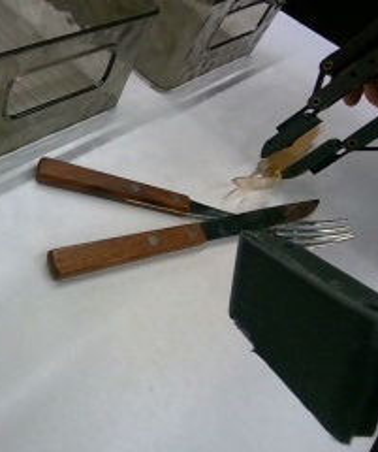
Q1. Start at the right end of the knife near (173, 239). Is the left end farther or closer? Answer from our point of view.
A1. closer

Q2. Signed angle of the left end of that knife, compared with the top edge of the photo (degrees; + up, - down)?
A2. -12

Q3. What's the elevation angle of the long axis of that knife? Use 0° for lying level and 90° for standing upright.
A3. 1°

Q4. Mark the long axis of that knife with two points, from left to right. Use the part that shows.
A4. (49, 266) and (320, 206)

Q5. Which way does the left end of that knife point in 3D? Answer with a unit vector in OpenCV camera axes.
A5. x=-0.75, y=0.16, z=-0.64

